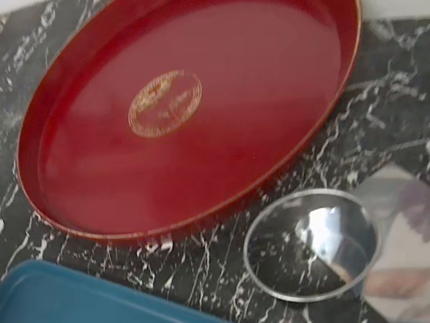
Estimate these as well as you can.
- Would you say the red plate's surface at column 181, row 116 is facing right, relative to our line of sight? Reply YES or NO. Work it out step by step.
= Normal (right, down, forward): x=-0.23, y=-0.66, z=-0.72
Result: NO
